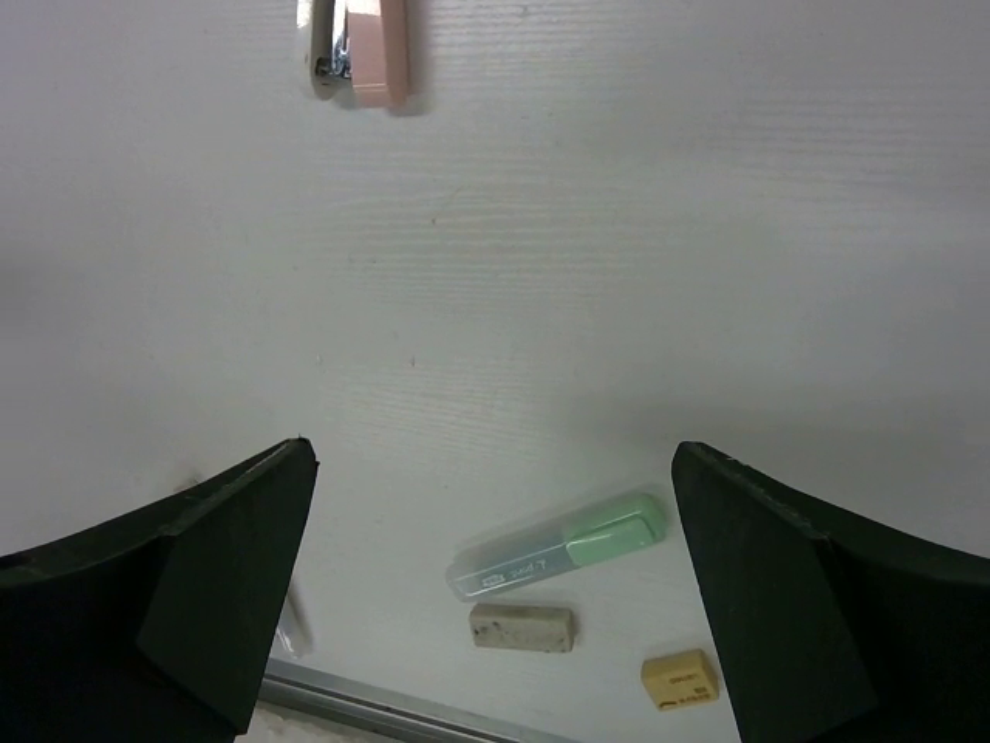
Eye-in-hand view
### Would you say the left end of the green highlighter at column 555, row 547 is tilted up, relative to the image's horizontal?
no

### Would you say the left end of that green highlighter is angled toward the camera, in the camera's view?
no

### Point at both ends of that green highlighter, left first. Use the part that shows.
column 448, row 582 and column 661, row 511

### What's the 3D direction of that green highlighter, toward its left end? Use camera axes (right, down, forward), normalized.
(-0.81, 0.41, 0.42)

